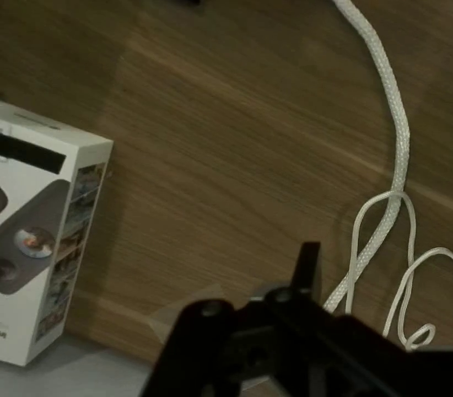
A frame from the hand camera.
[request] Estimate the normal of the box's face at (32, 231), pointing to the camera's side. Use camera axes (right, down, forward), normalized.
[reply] [-0.20, 0.24, -0.95]
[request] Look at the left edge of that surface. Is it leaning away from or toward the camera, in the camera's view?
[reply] Away from the camera
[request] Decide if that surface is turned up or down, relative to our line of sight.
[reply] Down
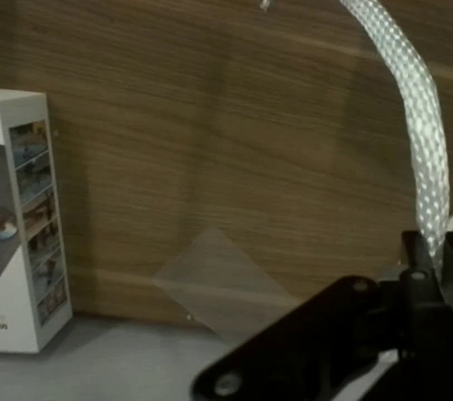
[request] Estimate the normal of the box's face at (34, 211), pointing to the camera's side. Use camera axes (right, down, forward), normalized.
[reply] [0.98, 0.10, -0.18]
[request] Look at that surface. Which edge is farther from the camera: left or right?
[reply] The right edge
